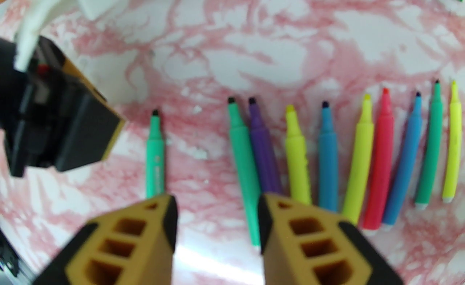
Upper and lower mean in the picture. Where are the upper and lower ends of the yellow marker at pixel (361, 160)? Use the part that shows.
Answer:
(367, 94) and (347, 224)
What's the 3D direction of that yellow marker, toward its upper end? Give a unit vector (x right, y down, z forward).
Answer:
[0.22, -0.97, 0.09]
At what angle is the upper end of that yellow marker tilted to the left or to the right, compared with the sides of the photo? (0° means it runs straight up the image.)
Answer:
9° right
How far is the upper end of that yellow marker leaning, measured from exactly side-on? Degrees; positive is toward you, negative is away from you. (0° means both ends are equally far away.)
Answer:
-6
